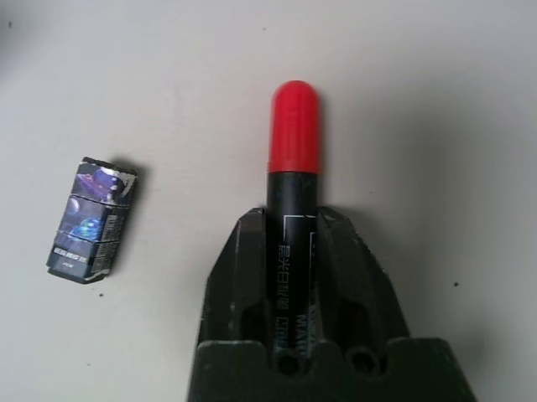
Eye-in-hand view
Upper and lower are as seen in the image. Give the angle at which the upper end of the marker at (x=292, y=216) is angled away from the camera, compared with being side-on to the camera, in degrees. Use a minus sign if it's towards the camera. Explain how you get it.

Ends: upper (x=294, y=81); lower (x=291, y=356)
Axis, lower to upper (right, down, forward): (0.02, -1.00, 0.09)
Result: 3

